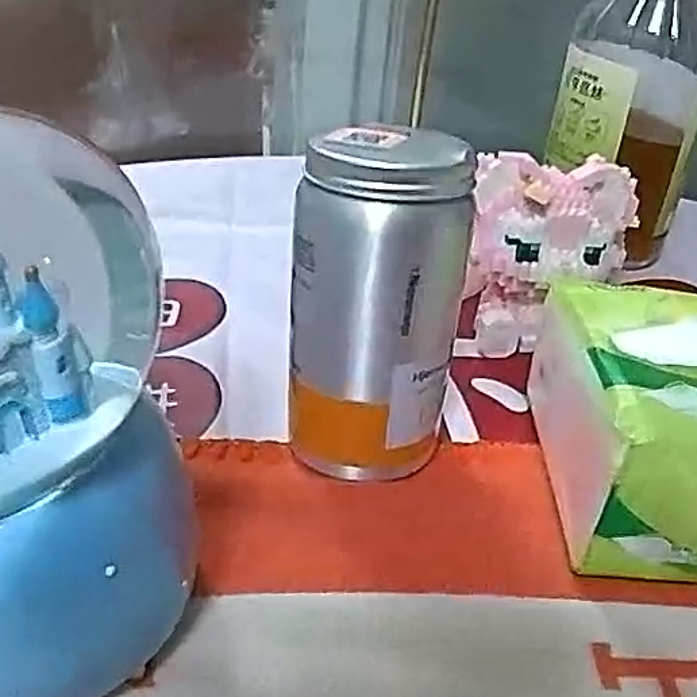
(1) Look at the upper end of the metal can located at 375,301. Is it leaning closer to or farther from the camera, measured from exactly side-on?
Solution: Closer
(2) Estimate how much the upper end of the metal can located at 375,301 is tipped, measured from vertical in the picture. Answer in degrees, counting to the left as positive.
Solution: -4
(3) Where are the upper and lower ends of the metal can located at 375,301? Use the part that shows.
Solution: 389,126 and 362,480
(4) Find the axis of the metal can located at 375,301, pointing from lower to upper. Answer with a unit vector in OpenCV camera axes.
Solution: [0.04, -0.91, -0.41]
